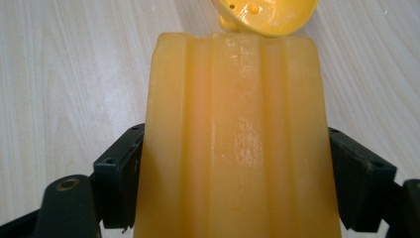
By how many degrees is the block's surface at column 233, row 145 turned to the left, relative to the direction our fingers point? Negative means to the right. 1
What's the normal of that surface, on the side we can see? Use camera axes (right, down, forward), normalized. x=0.00, y=-0.24, z=-0.97
